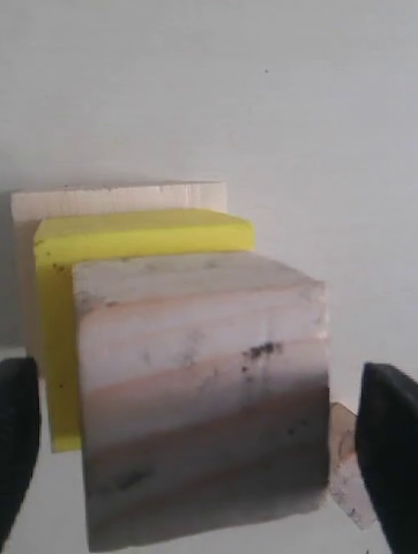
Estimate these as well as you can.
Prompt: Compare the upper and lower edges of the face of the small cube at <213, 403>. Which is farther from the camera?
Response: Lower

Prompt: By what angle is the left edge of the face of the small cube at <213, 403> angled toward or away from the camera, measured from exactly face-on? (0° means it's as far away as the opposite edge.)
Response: Toward by 18°

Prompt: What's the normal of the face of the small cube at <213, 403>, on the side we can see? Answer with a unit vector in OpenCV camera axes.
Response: (0.29, 0.14, -0.95)

